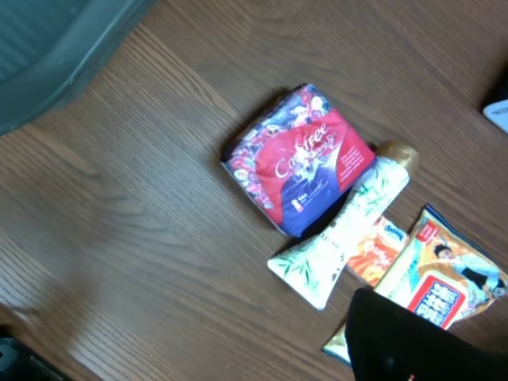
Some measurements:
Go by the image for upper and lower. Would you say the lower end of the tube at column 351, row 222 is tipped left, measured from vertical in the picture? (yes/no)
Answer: yes
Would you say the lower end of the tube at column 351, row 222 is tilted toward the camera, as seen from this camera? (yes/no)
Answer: yes
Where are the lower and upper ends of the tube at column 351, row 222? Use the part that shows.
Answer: column 296, row 291 and column 411, row 146
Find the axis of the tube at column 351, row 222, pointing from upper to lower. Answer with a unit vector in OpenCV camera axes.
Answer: [-0.61, 0.77, -0.20]
